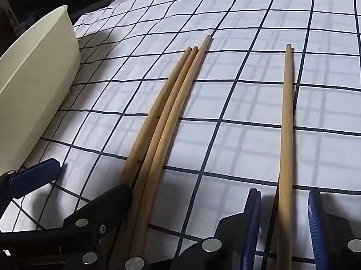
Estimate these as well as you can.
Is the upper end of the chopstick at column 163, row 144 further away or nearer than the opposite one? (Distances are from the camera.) Further away
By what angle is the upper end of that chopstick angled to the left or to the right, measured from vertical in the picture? To the right by 19 deg
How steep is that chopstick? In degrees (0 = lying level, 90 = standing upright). 0 deg
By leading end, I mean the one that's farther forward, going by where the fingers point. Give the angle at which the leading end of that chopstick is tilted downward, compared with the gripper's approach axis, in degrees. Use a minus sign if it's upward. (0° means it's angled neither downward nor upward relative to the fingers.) -42
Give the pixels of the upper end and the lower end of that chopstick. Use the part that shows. column 209, row 35 and column 134, row 257
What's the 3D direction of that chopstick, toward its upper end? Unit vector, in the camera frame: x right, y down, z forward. (0.28, -0.82, 0.50)
